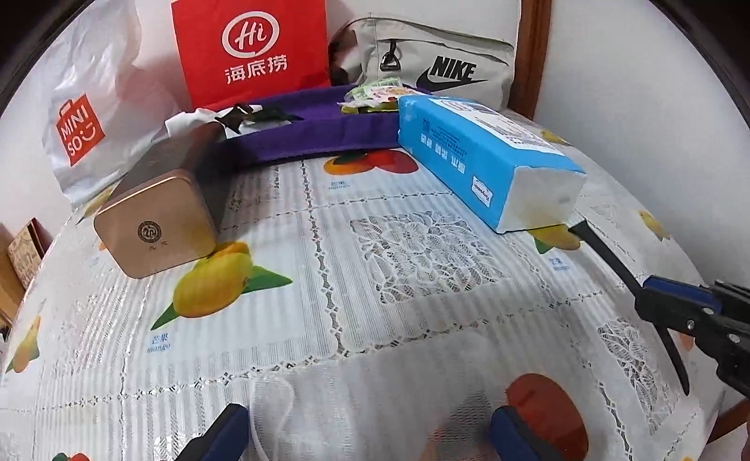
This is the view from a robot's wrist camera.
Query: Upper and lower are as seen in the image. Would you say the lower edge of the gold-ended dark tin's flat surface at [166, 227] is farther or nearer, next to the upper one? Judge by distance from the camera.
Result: farther
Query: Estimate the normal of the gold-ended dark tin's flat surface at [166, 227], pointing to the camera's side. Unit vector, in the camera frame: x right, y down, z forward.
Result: [0.28, 0.57, -0.77]
